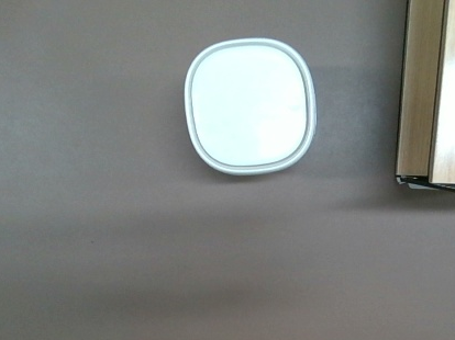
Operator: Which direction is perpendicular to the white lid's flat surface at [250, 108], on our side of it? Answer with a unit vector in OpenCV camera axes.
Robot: [-0.12, -0.01, -0.99]
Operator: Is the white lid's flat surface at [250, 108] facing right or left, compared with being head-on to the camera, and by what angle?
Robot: 4° left.
